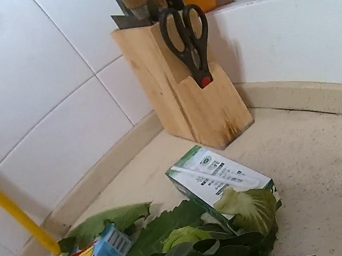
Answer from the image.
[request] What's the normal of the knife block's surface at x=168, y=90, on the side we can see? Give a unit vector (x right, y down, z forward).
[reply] [-0.72, 0.61, -0.34]
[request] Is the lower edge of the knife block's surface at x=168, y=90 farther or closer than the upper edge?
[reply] farther
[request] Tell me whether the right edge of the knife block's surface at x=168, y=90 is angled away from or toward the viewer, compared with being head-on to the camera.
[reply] toward
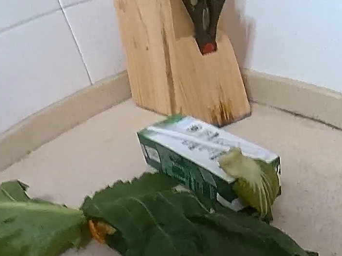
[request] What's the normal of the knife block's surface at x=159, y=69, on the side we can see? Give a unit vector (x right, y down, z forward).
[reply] [-0.78, 0.38, -0.49]
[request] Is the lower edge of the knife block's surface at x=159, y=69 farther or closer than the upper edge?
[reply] farther
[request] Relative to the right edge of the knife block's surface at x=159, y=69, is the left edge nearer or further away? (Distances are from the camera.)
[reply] further away
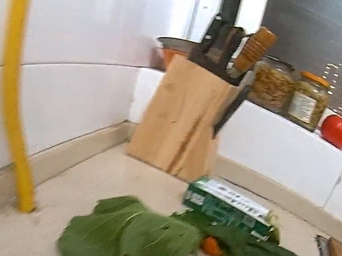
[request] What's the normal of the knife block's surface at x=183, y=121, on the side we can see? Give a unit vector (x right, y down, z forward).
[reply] [-0.41, 0.09, -0.91]
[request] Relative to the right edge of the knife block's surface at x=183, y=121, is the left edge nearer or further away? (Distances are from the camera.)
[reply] further away
